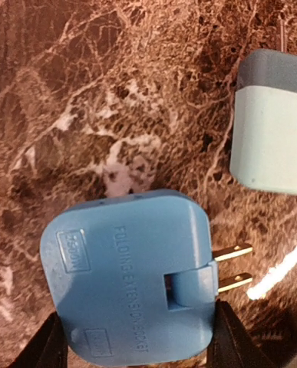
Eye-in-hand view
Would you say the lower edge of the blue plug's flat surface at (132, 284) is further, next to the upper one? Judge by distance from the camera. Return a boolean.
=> true
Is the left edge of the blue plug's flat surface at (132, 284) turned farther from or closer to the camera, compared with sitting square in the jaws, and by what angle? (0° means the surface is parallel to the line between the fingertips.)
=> 4 deg farther from the camera
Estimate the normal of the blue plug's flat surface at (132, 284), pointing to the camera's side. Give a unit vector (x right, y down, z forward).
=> [0.03, 0.09, -1.00]
